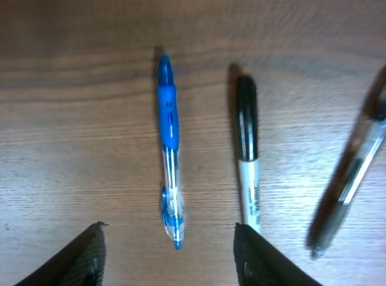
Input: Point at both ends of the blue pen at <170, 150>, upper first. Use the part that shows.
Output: <165, 54> and <175, 249>
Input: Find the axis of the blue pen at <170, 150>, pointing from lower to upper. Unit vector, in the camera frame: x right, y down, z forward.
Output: (-0.01, -0.89, -0.45)
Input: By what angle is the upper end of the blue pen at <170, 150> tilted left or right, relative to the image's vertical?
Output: Left by 3 deg
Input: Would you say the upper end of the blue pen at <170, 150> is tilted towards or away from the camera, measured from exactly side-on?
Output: Towards the camera
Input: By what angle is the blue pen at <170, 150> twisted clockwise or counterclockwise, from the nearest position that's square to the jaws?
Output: Counterclockwise by 3 deg
